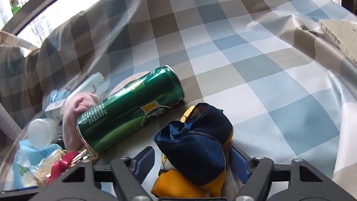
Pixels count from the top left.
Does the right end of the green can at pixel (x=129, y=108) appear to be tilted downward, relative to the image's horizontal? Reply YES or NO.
NO

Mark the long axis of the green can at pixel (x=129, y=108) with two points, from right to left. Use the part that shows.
(x=178, y=77) and (x=81, y=140)

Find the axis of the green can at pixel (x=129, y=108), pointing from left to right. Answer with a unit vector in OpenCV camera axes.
[0.82, -0.52, 0.24]

